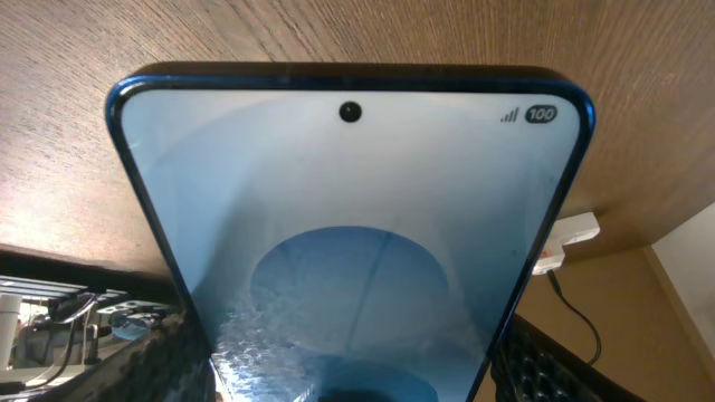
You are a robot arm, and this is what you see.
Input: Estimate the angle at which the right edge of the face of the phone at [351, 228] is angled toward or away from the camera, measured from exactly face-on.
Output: 1° toward the camera
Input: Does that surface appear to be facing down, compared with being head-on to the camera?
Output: yes
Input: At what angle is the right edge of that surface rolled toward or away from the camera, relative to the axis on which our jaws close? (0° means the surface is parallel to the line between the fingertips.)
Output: 0°
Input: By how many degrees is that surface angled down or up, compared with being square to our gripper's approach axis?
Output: 6° down
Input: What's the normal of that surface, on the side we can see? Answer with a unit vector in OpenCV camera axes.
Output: [0.00, 0.54, -0.84]
